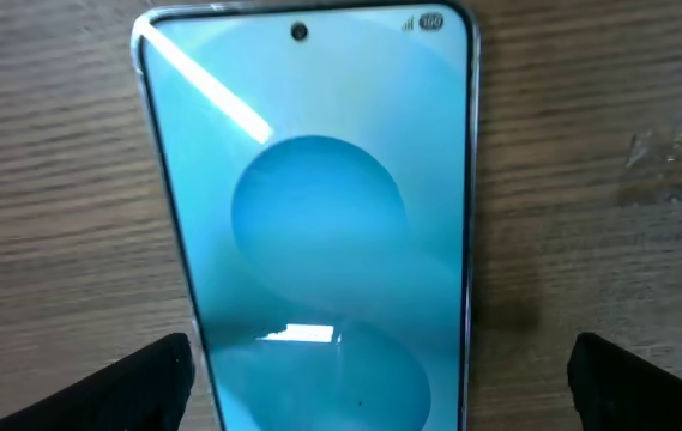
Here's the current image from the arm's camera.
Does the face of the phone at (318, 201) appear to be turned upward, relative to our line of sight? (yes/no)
No.
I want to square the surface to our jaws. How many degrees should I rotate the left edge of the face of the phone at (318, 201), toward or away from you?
Turn it toward me by 1°.
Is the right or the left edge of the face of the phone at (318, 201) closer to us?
Right.
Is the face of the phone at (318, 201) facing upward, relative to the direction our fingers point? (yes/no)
Yes.
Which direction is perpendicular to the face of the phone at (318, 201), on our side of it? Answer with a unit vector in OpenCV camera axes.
[-0.12, 0.30, -0.94]
